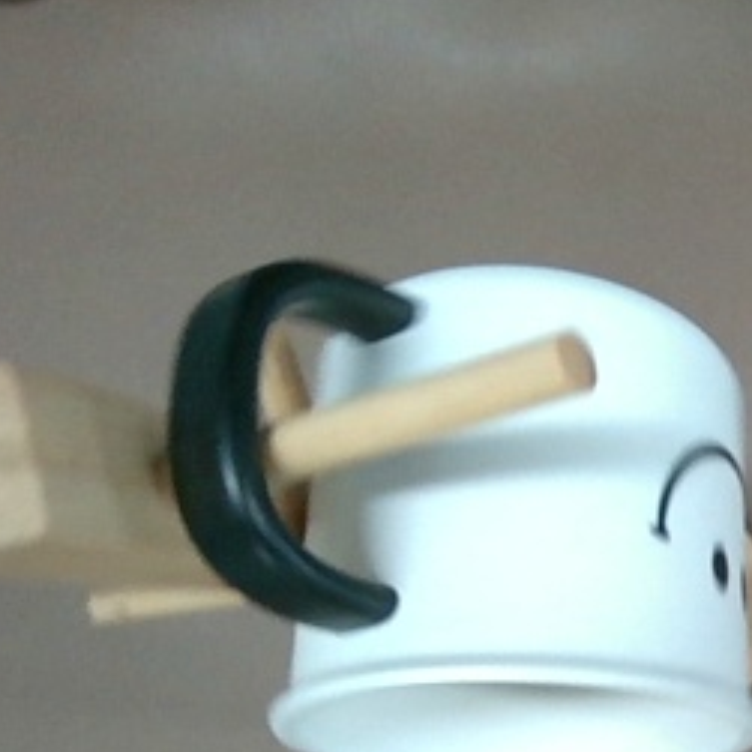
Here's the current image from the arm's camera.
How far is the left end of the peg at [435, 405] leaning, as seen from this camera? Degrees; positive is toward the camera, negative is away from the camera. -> -37
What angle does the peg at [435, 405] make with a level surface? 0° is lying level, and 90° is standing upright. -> 21 degrees
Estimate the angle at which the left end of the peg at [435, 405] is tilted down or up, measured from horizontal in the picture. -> 18 degrees down
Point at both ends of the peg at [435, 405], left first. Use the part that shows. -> [266, 459] and [592, 355]
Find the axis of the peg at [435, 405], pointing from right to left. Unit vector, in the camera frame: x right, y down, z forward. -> (-0.73, 0.29, 0.62)
